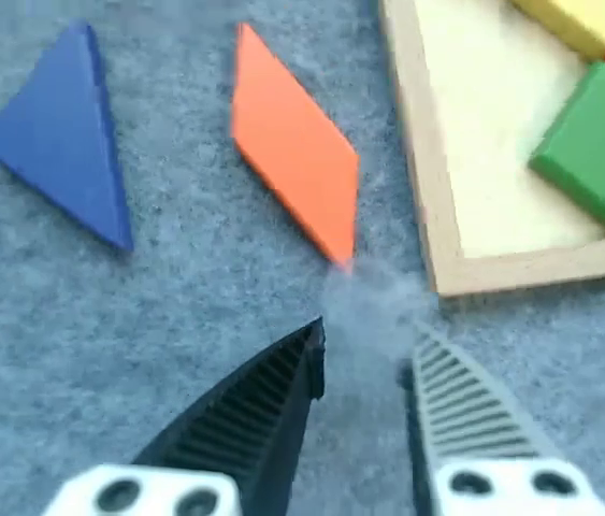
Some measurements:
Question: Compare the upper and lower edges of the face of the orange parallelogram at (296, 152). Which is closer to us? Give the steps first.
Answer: Normal (right, down, forward): [0.04, -0.08, -1.00]
Result: lower

